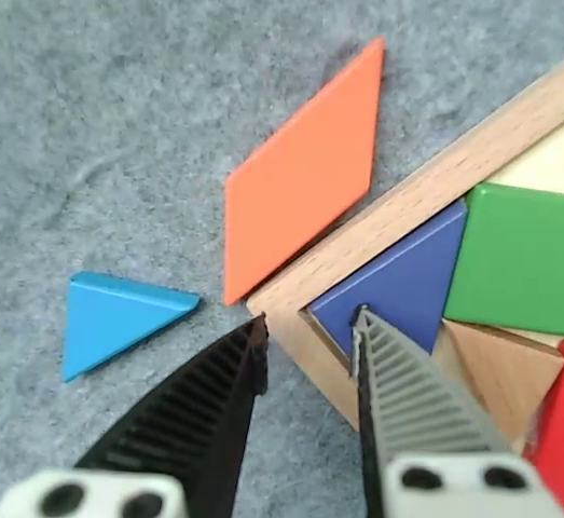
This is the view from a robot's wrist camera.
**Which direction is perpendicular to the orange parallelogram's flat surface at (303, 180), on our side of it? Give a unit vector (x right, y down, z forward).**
(-0.08, 0.32, -0.95)

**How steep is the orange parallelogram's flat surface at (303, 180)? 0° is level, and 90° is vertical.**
0 degrees

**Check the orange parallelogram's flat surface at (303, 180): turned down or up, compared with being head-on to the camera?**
Down

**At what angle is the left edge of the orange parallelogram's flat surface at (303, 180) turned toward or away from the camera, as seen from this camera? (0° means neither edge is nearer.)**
Away by 2 degrees

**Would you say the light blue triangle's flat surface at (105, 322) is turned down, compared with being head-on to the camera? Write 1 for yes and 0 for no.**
1

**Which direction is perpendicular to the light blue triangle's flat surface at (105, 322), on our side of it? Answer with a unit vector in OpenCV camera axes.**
(-0.07, 0.32, -0.94)

